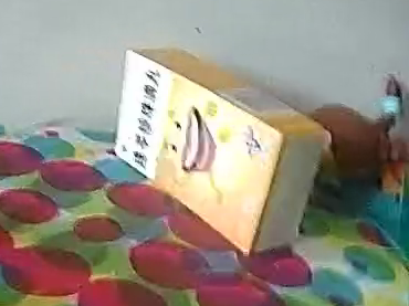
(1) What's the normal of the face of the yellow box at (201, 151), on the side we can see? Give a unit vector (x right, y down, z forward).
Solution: [-0.70, 0.13, -0.70]
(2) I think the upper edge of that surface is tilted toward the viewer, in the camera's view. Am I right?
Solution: yes
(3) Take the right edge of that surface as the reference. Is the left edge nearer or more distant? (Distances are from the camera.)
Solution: more distant
